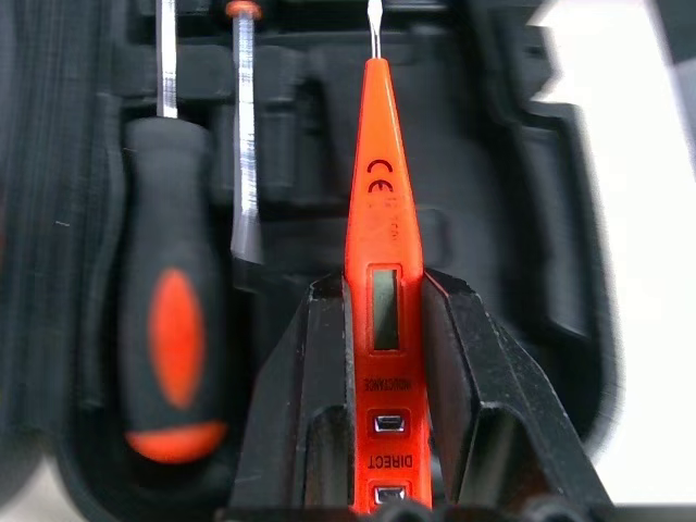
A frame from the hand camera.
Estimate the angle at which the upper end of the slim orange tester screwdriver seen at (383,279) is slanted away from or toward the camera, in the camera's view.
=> 7 degrees away from the camera
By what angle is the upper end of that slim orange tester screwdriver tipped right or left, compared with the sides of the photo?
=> 2 degrees left
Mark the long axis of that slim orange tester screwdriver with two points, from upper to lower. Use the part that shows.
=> (374,54) and (392,512)
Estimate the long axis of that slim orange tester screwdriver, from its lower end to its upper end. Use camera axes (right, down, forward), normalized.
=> [-0.03, -0.99, 0.14]
